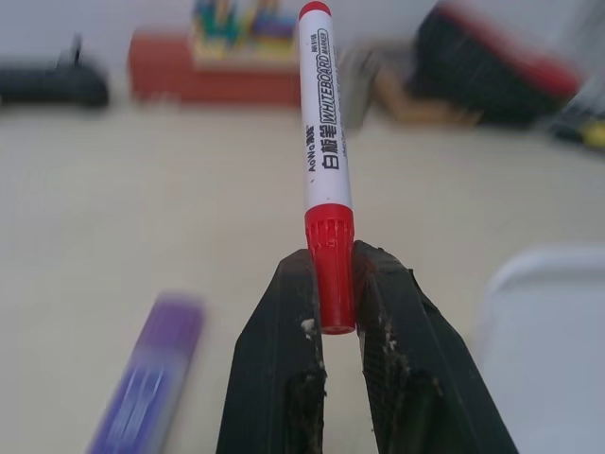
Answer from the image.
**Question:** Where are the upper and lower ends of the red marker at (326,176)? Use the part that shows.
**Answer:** (314,1) and (338,333)

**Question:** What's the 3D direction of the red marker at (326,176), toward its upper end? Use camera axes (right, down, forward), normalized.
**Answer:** x=-0.03, y=-0.87, z=0.49

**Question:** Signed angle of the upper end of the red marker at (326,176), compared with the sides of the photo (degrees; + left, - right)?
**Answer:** 4

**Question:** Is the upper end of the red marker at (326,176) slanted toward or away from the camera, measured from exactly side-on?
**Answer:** away

